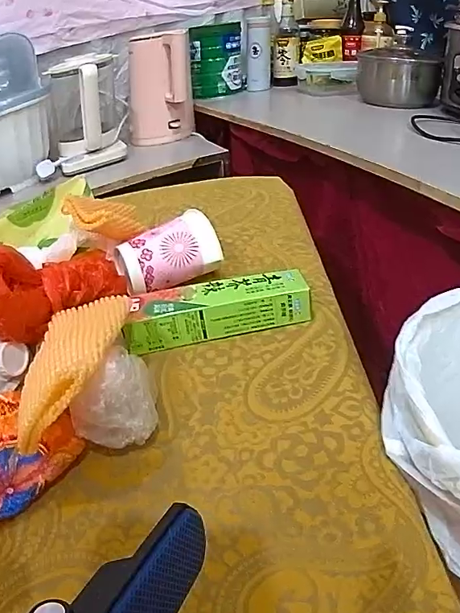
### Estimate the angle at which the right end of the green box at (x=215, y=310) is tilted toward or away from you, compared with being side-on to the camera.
2 degrees away from me.

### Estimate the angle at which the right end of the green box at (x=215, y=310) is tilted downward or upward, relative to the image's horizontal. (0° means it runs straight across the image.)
13 degrees upward.

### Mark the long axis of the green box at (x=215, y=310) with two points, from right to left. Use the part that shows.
(x=309, y=290) and (x=122, y=333)

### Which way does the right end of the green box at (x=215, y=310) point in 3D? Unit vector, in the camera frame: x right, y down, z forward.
x=0.98, y=-0.21, z=0.06

